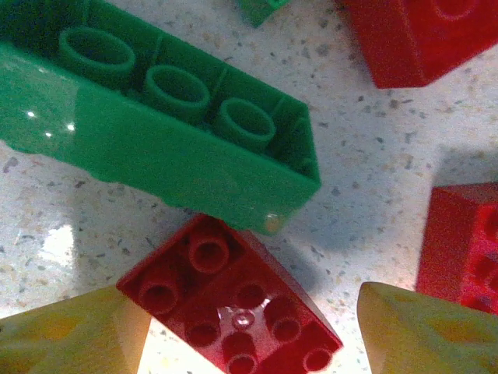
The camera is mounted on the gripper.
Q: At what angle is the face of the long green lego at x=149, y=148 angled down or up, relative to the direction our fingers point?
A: Down by 12°
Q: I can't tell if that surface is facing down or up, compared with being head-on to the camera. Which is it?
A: Down
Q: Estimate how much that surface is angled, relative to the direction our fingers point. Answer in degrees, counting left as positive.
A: -3
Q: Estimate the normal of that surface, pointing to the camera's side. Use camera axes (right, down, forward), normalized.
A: [0.03, 0.63, -0.78]
